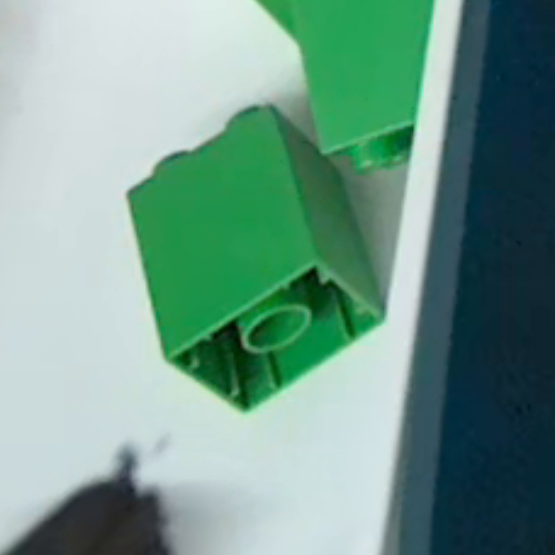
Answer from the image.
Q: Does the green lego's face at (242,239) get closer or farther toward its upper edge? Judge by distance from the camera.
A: Farther
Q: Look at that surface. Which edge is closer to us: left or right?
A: Right
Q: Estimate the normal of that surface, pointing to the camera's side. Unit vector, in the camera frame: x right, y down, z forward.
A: x=-0.49, y=-0.37, z=-0.79
